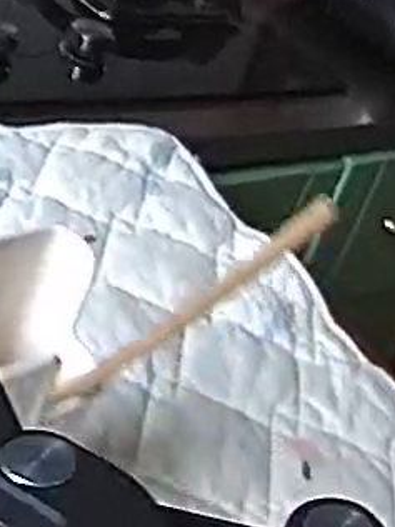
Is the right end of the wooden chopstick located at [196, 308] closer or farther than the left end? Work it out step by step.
Ends: right [335, 203]; left [52, 405]
Axis, left to right (right, down, forward): [0.67, -0.49, -0.56]
Result: closer
